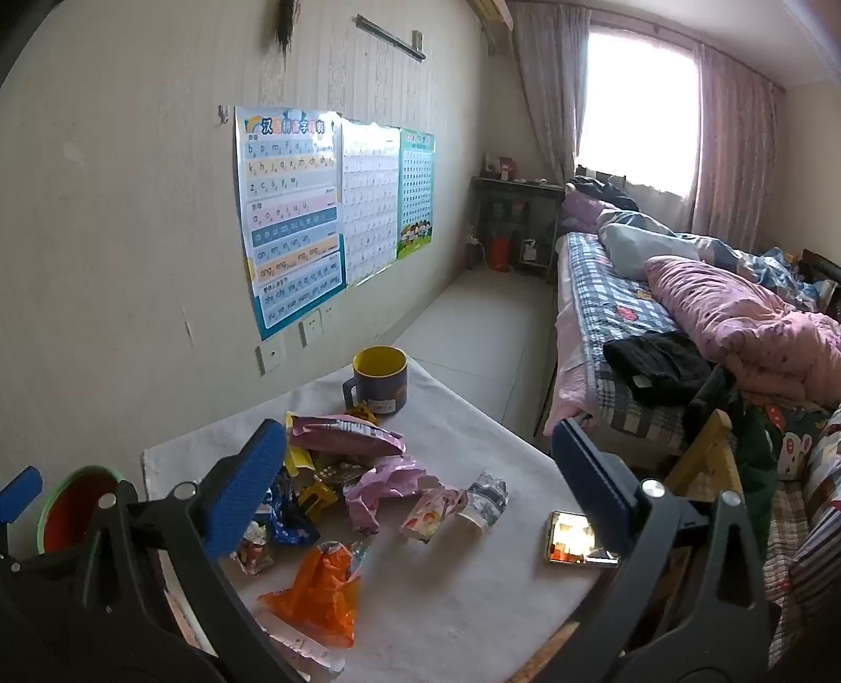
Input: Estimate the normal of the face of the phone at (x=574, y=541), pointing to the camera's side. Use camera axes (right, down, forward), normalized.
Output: [0.05, -0.83, -0.56]
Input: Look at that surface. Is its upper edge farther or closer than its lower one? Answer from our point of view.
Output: Farther.
